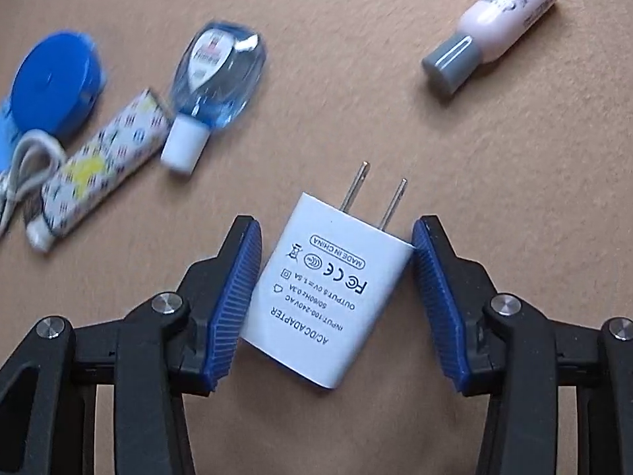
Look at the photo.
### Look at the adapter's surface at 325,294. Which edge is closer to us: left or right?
right

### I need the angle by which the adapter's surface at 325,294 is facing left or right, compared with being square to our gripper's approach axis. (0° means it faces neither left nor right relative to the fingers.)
left by 10°

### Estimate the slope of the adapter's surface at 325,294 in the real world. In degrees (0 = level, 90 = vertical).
3°

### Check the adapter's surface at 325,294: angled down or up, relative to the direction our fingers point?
up

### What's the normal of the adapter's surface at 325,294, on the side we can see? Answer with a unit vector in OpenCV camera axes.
x=-0.19, y=-0.05, z=-0.98

